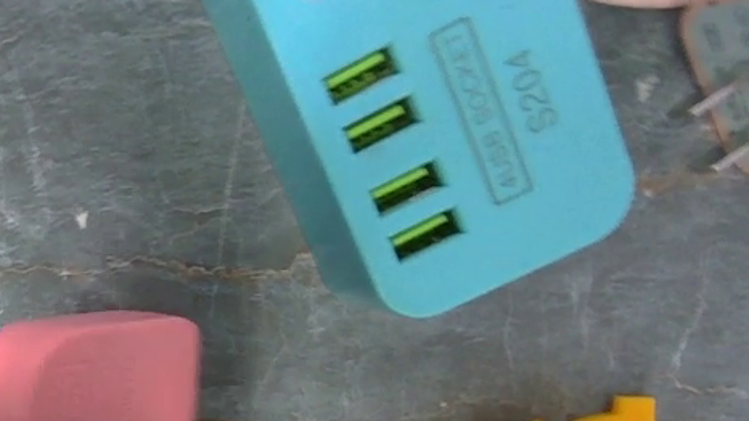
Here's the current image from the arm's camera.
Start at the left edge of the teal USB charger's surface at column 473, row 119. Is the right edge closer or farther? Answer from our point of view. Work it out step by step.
Normal (right, down, forward): (0.34, -0.01, -0.94)
Result: farther
